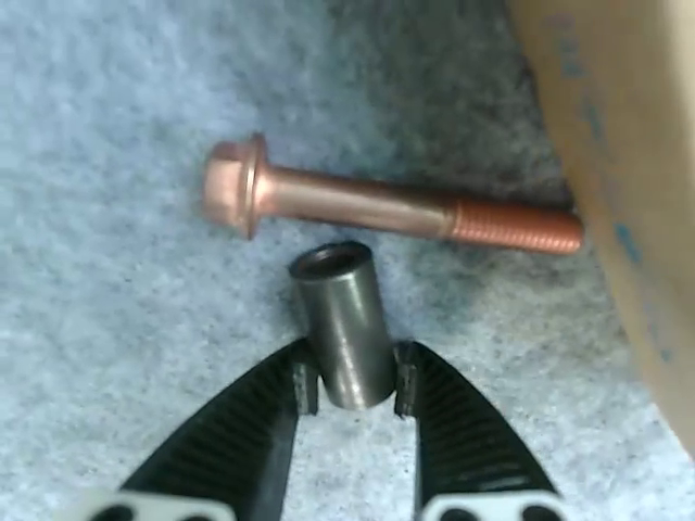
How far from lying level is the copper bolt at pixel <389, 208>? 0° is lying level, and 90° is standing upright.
0 deg
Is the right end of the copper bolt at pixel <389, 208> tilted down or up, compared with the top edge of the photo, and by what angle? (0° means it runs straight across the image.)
Down by 8 deg
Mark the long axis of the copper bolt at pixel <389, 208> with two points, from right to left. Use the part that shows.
<584, 235> and <202, 182>
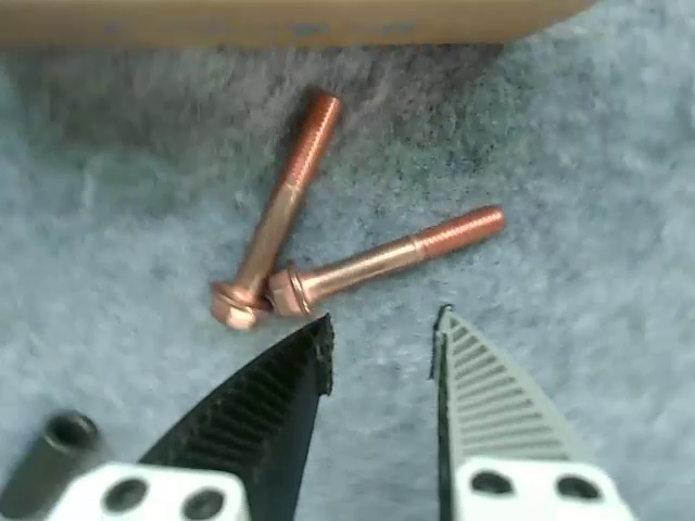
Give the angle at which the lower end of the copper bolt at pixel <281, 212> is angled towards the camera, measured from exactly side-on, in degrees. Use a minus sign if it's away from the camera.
-1
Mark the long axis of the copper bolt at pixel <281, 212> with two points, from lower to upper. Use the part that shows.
<229, 326> and <333, 96>
